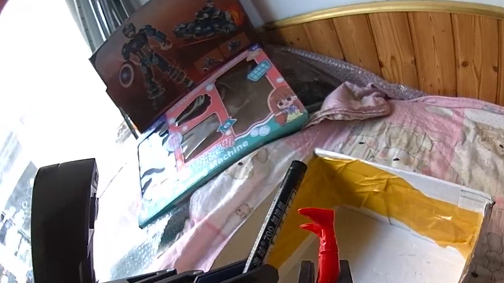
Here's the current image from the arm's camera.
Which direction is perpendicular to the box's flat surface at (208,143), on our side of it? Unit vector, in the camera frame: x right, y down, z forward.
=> x=-0.43, y=-0.51, z=-0.74
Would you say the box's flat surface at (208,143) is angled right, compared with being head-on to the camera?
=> No
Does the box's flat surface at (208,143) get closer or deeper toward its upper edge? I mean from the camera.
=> Deeper
